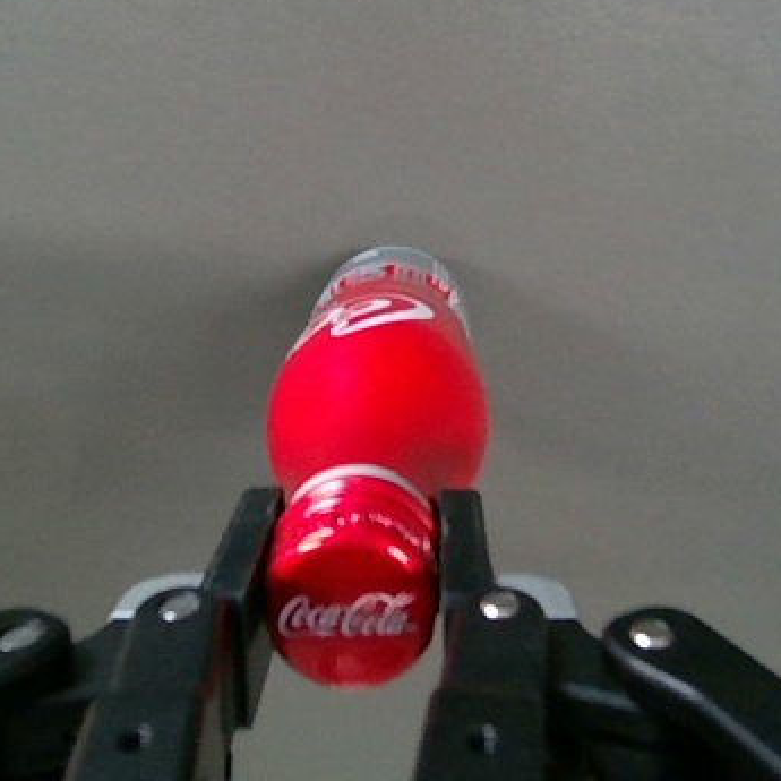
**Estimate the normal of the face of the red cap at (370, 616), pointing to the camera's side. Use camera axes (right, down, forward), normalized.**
x=-0.02, y=0.31, z=-0.95

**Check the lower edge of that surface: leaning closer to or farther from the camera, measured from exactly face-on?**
Farther.

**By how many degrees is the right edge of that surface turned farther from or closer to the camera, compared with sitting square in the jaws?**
0°.

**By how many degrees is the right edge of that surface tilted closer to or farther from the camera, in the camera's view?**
2° closer.

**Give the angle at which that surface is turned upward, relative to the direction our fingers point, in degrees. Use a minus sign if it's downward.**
-1

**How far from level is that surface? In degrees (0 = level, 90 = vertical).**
1°.

